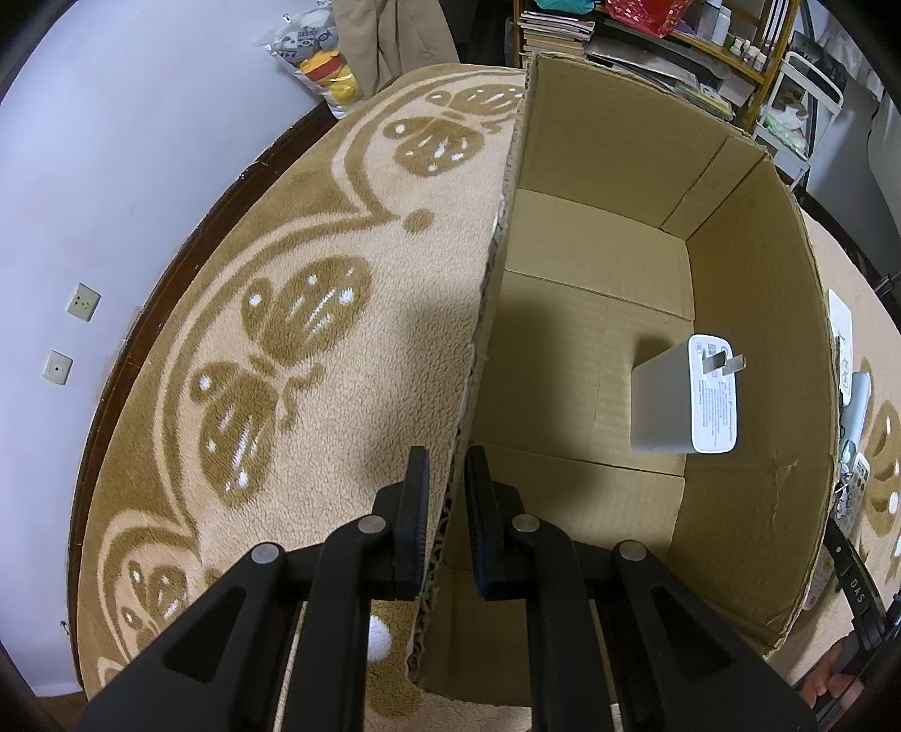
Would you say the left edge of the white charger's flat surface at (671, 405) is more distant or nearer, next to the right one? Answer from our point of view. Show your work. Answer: Normal (right, down, forward): (-0.99, -0.06, 0.09)
Result: More distant
